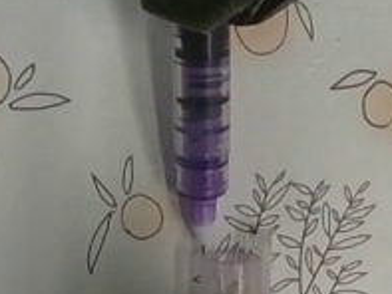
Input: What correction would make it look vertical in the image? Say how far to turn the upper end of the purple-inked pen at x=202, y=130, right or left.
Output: turn it left by 1°
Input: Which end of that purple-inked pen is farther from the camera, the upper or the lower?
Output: lower
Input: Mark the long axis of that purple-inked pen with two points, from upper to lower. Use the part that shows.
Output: x=202, y=28 and x=201, y=229
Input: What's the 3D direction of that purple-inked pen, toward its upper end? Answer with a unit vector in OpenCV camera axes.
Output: x=0.01, y=-0.92, z=-0.40
